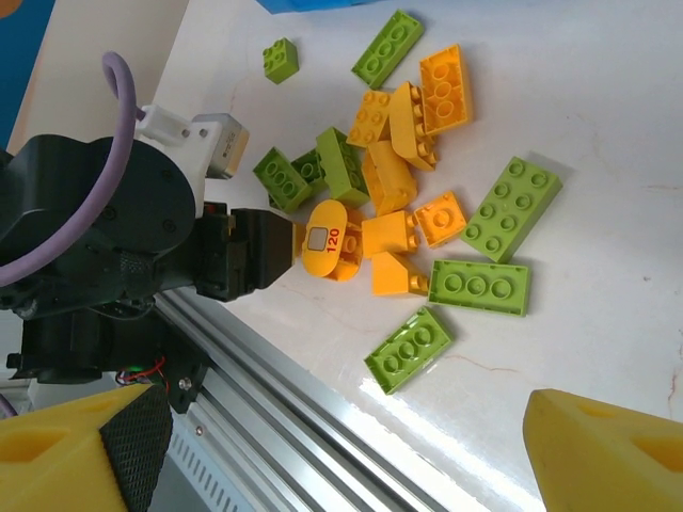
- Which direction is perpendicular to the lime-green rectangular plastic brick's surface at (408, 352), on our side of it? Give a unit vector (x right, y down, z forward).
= x=-0.60, y=-0.21, z=-0.77
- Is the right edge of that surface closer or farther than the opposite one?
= closer
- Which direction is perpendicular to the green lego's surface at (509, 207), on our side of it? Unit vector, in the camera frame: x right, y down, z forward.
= x=-0.58, y=-0.17, z=-0.79
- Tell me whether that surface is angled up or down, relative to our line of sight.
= up
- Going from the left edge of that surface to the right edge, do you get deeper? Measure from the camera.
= no
